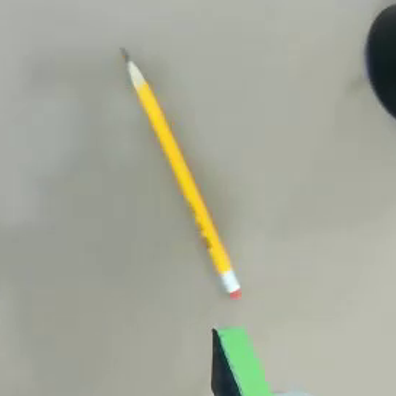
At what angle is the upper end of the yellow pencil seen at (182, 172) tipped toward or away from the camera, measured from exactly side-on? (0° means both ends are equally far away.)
Toward by 6°.
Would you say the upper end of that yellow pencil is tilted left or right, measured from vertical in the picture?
Left.
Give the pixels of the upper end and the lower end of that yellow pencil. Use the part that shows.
(123, 49) and (236, 298)
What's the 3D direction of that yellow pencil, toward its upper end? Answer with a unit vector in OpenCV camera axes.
(-0.41, -0.90, -0.15)
